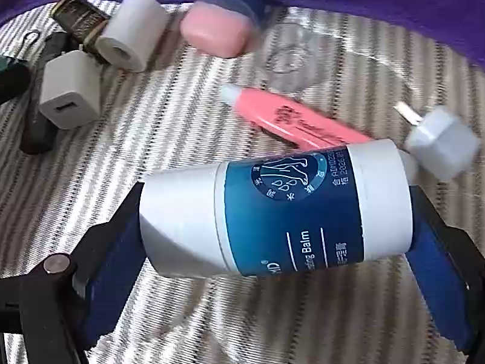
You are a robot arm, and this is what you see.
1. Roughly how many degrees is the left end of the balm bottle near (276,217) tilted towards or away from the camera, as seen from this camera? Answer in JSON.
{"direction": "away", "degrees": 7}
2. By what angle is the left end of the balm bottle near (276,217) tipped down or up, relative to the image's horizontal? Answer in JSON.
{"direction": "down", "degrees": 8}
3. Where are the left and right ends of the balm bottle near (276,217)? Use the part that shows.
(140,231) and (409,191)
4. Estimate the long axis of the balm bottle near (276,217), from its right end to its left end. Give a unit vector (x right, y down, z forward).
(-0.97, 0.15, 0.18)
